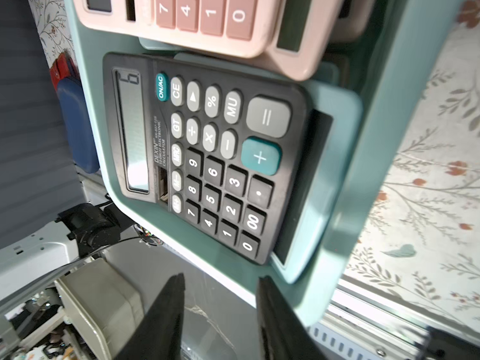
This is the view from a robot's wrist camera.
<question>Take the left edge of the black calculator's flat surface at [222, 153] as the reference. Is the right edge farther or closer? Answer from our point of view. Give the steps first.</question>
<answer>Normal (right, down, forward): (-0.50, 0.38, -0.78)
Result: Closer.</answer>
